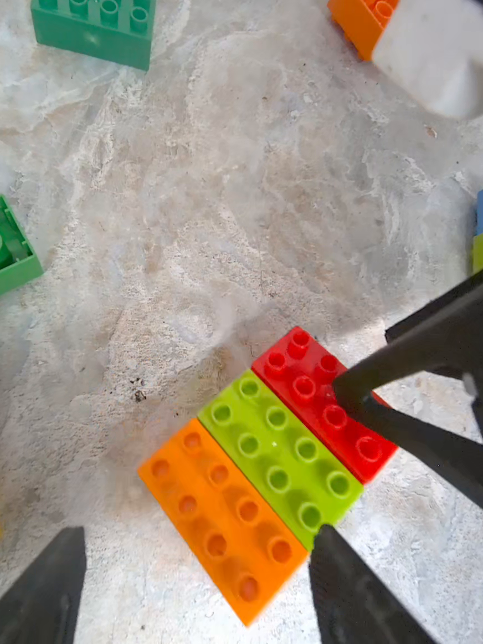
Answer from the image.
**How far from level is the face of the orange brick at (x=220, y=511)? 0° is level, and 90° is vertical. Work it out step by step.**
Normal (right, down, forward): (0.10, -0.41, -0.91)
Up: (0.30, -0.26, -0.92)
Result: 15 deg

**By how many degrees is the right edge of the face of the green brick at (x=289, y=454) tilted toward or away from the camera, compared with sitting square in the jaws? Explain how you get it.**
Normal (right, down, forward): (0.14, -0.42, -0.90)
Line between the fingertips: (0.99, 0.00, 0.11)
Result: 2 deg away from the camera

